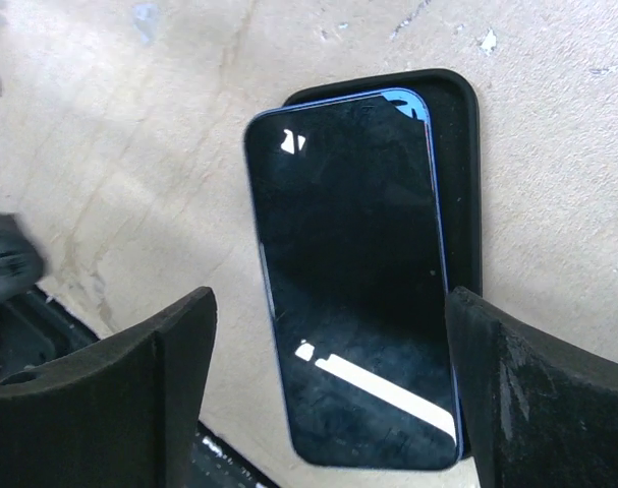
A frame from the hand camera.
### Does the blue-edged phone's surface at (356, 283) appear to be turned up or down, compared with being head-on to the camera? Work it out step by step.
Normal (right, down, forward): x=-0.33, y=0.17, z=-0.93
Result: down

